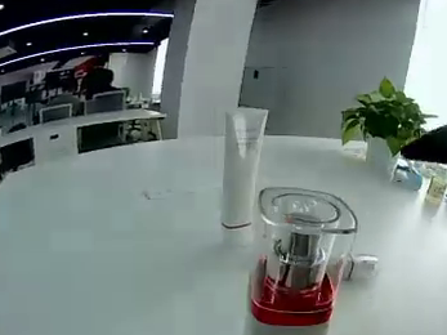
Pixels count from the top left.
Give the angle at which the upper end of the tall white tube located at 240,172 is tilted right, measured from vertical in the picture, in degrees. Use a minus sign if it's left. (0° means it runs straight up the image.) 7
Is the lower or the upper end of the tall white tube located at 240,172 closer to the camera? upper
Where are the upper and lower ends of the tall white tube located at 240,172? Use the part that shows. 249,108 and 233,237
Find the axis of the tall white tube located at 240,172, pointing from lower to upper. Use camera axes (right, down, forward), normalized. x=0.09, y=-0.97, z=-0.22
